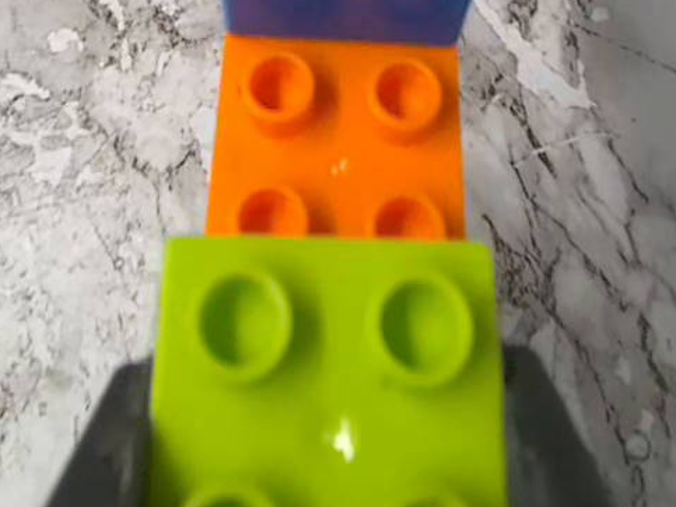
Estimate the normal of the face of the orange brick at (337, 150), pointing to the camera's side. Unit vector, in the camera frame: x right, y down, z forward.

x=-0.02, y=-0.25, z=-0.97

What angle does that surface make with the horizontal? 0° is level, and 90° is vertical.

4 degrees

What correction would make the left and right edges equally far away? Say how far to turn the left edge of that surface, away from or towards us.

Turn it 1 degree towards us

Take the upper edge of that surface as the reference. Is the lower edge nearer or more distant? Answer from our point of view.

Nearer

